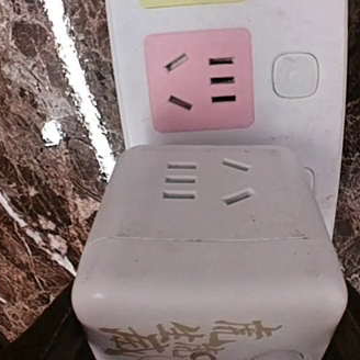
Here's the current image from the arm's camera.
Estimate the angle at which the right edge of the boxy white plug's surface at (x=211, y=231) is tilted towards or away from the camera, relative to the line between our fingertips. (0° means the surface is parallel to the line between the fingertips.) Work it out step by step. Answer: Normal (right, down, forward): x=-0.02, y=-0.80, z=-0.60
Line between the fingertips: x=1.00, y=0.00, z=-0.09
Result: 2° away from the camera
